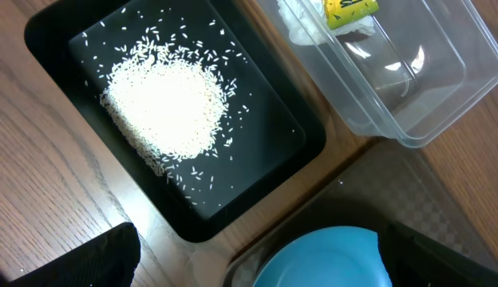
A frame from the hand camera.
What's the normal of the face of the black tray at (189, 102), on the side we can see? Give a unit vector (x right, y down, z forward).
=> [0.11, -0.02, -0.99]
